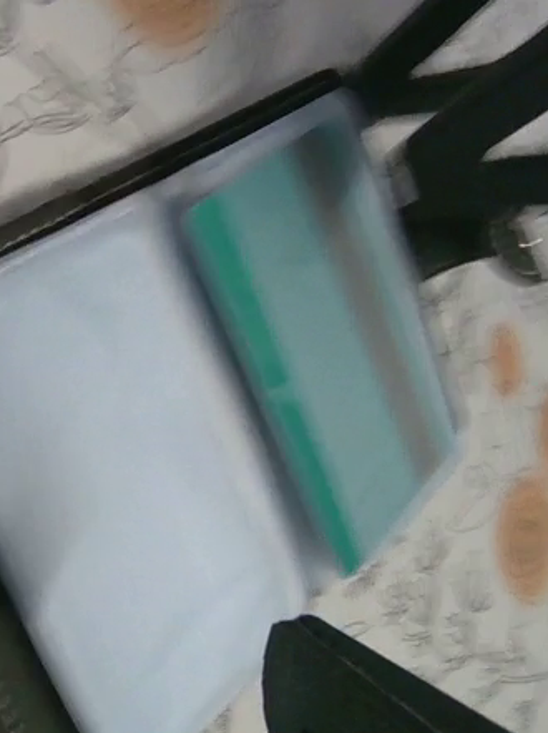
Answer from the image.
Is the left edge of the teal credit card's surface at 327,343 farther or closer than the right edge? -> closer
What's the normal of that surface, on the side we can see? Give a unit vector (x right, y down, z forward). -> [0.80, -0.10, -0.59]
